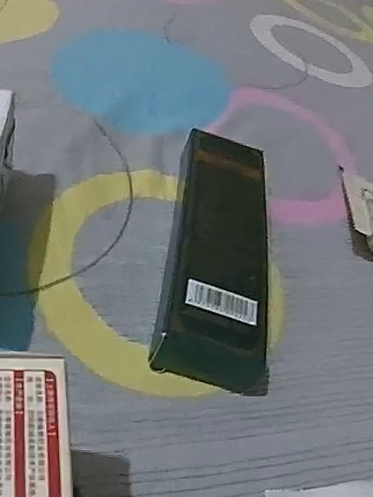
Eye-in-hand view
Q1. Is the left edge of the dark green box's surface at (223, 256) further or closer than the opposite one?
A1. closer

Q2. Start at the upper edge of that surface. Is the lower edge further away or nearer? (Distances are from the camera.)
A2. nearer

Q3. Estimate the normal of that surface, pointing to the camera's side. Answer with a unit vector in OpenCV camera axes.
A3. (0.31, -0.66, -0.68)

